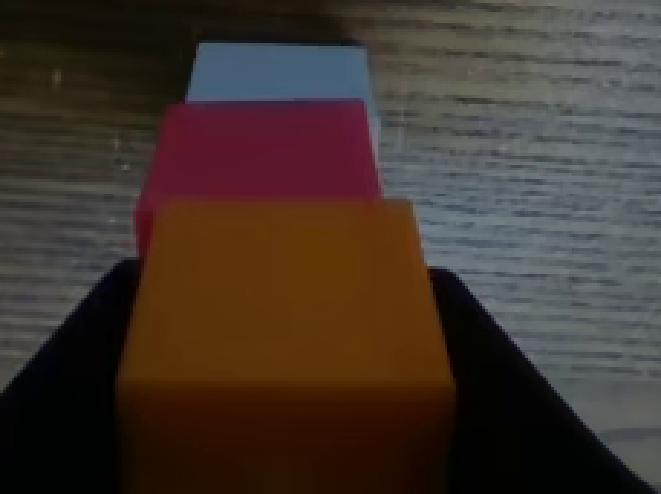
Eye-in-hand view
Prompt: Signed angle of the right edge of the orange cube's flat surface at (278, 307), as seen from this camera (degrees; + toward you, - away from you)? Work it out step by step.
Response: Normal (right, down, forward): (0.06, -0.74, -0.67)
Result: -3

